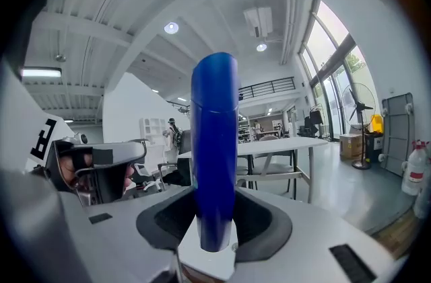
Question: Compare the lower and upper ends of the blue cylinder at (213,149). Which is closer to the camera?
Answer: The upper end.

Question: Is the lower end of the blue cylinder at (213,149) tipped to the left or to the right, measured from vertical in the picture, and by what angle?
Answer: To the right by 1°.

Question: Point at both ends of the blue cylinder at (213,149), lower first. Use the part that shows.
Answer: (216,251) and (212,52)

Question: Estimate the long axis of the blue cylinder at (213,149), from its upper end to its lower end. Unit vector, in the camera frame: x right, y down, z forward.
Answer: (0.02, 0.99, 0.14)

